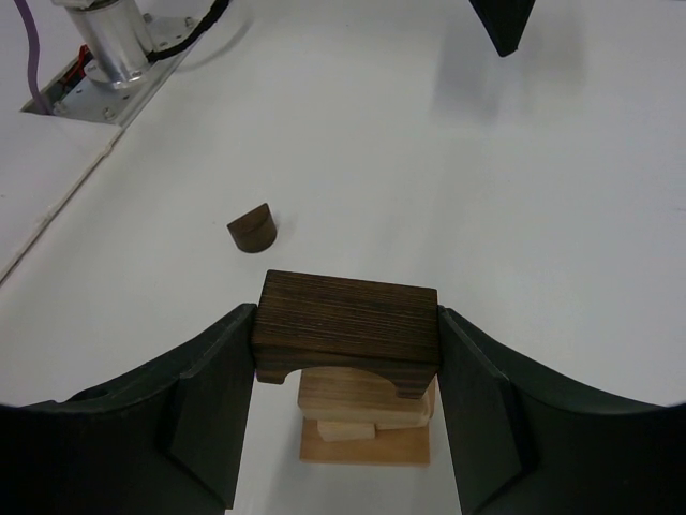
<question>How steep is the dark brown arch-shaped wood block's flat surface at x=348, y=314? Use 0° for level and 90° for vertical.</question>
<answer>8 degrees</answer>
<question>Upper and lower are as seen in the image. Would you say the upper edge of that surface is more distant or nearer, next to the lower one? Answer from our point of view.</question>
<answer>more distant</answer>
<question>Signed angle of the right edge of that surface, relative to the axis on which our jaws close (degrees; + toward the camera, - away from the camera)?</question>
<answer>-4</answer>
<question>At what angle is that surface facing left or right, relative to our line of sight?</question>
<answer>right by 5 degrees</answer>
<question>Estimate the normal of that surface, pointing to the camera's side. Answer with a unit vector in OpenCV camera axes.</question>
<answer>[0.07, -0.58, -0.81]</answer>
